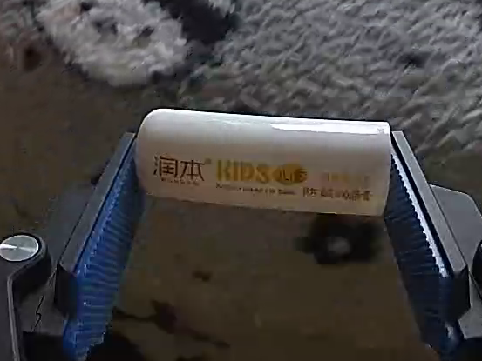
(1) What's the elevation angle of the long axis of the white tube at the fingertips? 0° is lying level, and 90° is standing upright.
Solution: 4 degrees
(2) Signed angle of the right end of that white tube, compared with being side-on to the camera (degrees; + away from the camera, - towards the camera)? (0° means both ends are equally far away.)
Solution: -8
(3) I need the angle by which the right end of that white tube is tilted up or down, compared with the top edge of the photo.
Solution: Down by 5 degrees
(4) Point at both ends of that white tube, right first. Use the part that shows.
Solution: (390, 172) and (136, 151)
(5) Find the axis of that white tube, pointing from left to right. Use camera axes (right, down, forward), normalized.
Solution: [0.98, 0.09, -0.17]
